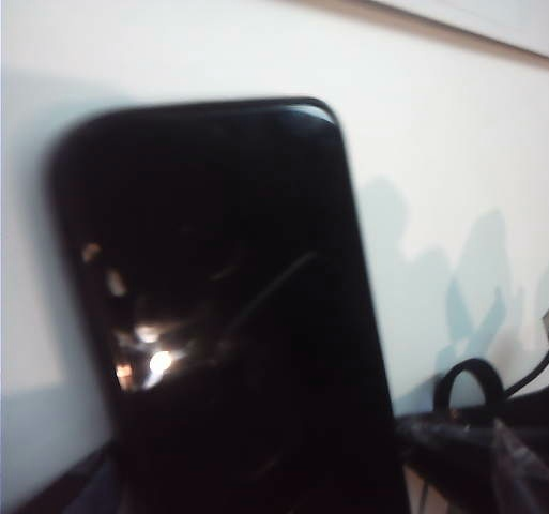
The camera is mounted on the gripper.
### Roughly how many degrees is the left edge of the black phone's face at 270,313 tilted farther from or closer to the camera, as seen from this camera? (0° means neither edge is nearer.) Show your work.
Normal (right, down, forward): [0.65, 0.00, -0.76]
Result: Closer by 40°

